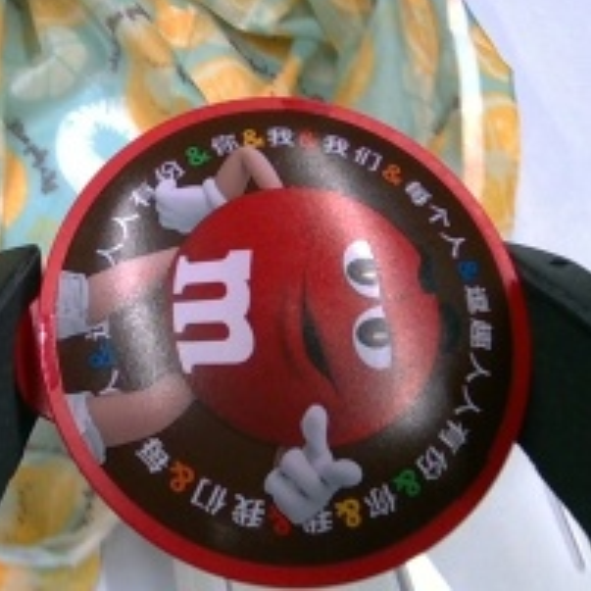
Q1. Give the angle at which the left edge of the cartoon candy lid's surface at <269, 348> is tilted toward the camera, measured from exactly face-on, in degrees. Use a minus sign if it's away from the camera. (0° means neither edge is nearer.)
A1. 7

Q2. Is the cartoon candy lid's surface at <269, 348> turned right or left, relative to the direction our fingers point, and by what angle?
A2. 1 deg right

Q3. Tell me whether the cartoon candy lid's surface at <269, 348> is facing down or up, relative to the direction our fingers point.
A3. Up

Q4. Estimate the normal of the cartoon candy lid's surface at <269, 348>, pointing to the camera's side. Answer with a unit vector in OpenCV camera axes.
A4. x=0.16, y=-0.11, z=-0.98

